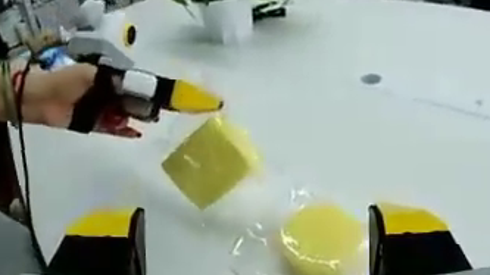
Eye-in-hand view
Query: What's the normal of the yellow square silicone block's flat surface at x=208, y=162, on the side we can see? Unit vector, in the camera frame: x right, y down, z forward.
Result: [-0.25, 0.16, -0.95]
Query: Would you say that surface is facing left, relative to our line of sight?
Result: yes
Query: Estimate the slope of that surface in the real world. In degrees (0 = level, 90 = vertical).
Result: 60 degrees
